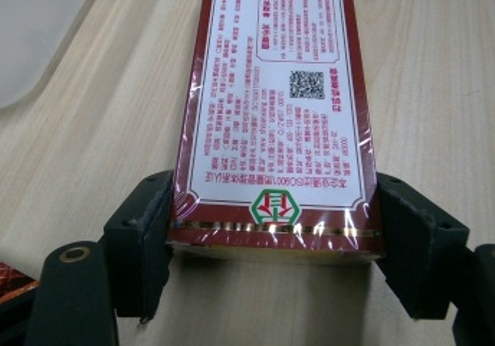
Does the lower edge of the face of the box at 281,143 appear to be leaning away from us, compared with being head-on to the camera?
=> nope
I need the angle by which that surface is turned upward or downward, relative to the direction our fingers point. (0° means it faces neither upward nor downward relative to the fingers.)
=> 41° up
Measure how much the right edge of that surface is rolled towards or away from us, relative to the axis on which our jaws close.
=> 1° towards
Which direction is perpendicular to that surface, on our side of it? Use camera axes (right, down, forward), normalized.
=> x=0.01, y=-0.38, z=-0.92
